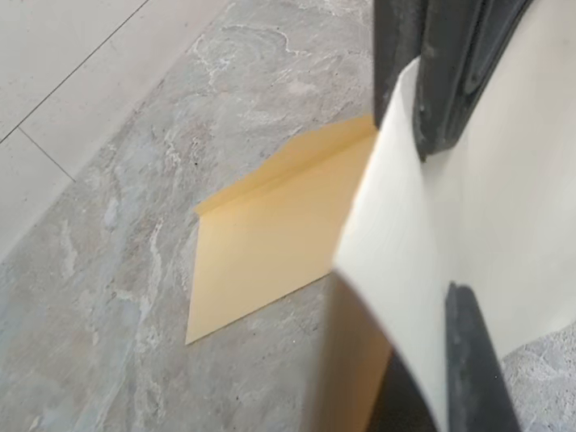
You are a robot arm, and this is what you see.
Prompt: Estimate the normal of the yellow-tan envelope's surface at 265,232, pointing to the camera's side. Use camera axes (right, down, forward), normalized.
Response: (-0.47, -0.56, -0.69)

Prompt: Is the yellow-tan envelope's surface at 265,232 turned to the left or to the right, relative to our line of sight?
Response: left

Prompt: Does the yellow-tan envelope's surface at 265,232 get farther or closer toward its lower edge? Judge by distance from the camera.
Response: closer

